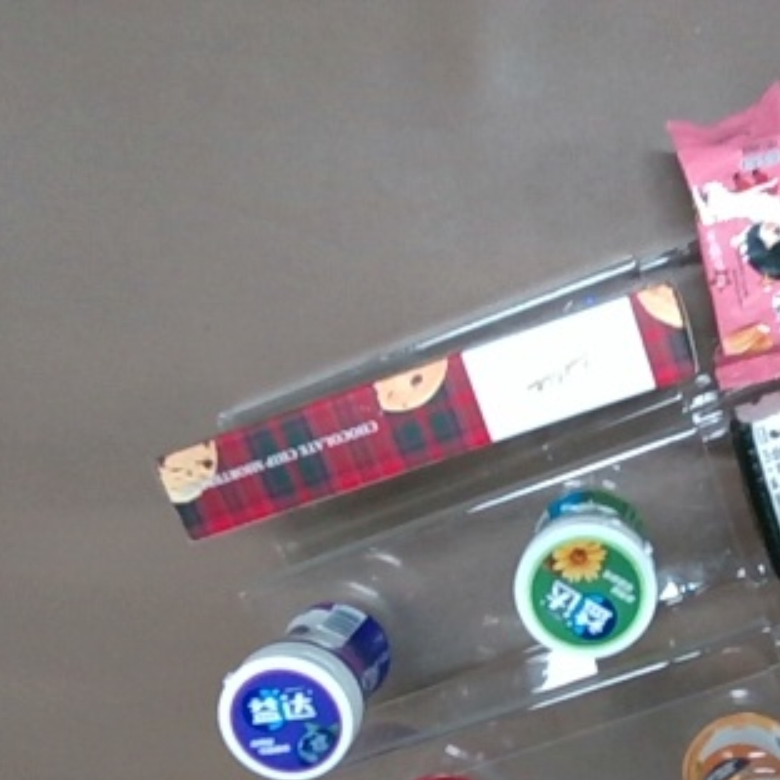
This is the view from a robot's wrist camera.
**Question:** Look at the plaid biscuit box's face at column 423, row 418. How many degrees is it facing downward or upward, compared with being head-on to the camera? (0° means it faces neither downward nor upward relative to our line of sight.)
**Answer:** 7° down

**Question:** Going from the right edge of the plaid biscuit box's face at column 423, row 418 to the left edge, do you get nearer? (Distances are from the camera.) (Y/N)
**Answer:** N

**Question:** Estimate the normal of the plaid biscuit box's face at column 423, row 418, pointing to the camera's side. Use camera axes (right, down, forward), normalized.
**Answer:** x=-0.21, y=0.10, z=-0.97

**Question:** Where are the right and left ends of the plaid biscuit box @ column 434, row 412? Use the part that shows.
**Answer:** column 687, row 322 and column 171, row 506

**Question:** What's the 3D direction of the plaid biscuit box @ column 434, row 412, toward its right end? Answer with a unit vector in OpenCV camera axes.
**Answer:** x=0.91, y=-0.34, z=-0.23

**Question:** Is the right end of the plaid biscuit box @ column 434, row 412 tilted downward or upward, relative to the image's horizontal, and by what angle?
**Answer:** 20° up

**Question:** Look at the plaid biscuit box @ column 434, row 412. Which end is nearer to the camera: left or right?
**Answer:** Right

